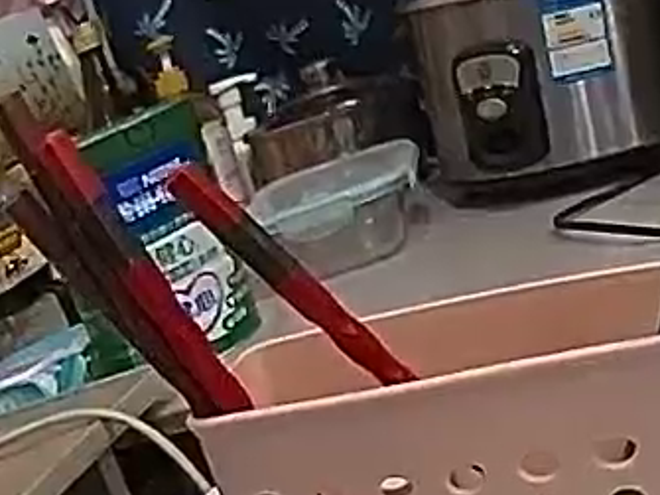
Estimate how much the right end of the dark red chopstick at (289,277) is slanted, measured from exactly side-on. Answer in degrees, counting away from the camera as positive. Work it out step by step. Ends: right (407,387); left (173,168)
Axis, left to right (right, down, forward): [0.70, 0.67, 0.26]
Result: 15
